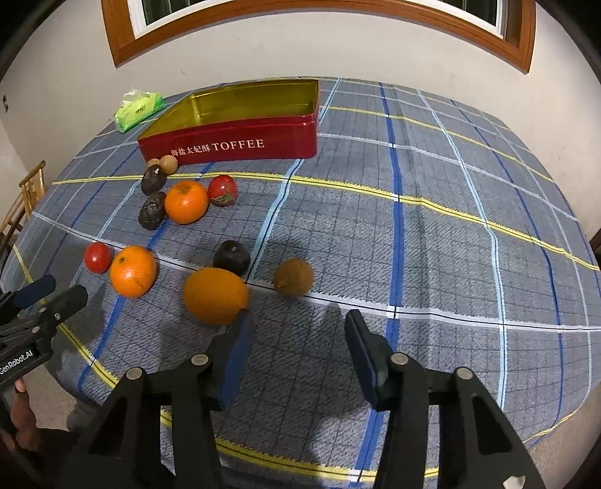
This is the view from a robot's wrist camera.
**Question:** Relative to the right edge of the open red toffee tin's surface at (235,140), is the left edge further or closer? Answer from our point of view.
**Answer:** further

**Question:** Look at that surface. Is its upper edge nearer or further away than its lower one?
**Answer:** nearer

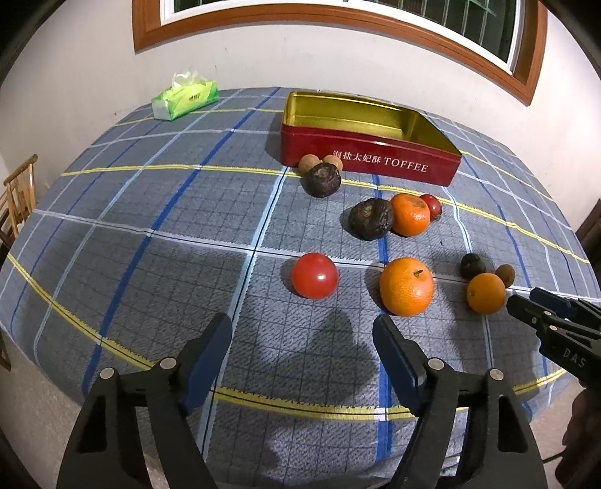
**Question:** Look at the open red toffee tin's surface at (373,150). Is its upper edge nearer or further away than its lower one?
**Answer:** nearer

